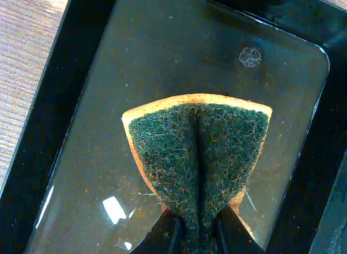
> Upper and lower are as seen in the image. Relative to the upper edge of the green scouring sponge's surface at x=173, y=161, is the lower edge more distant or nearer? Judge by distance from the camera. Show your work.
Normal (right, down, forward): [-0.06, -0.34, -0.94]
Result: Nearer
